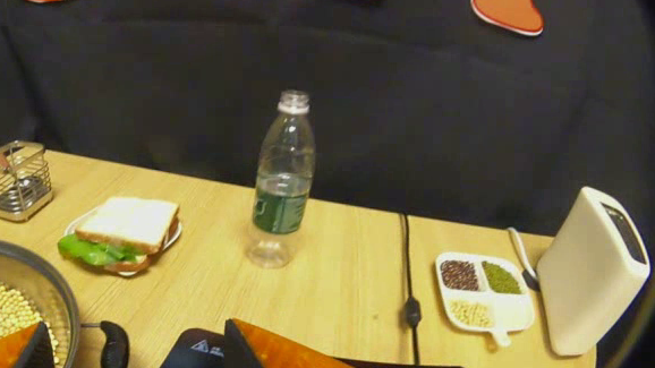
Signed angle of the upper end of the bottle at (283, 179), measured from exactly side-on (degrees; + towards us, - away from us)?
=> 20
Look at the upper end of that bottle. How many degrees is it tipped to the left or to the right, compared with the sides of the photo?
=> To the right by 9 degrees
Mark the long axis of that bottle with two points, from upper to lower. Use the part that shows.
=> (293, 90) and (266, 267)
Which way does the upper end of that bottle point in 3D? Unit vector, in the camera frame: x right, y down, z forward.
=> x=0.17, y=-0.93, z=-0.31
